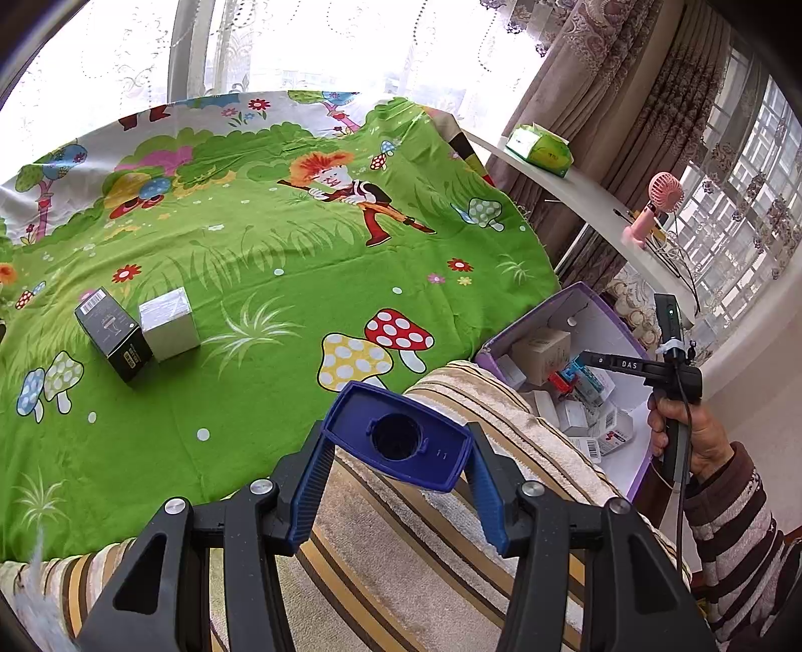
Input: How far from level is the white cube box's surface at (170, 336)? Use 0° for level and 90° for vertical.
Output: 88°
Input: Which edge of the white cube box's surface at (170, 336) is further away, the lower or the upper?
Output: the lower edge
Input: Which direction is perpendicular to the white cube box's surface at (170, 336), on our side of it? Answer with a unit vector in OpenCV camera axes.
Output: [0.62, 0.67, -0.41]
